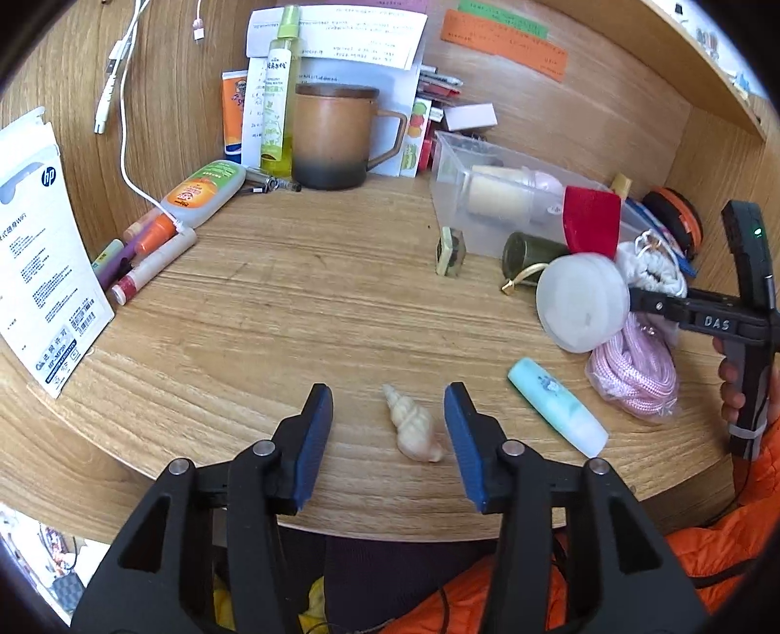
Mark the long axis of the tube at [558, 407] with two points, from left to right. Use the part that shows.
[512, 365] and [602, 450]
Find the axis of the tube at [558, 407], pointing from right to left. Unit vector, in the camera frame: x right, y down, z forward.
[-0.62, -0.61, 0.49]
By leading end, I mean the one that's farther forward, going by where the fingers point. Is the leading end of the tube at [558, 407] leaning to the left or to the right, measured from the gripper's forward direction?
To the left.
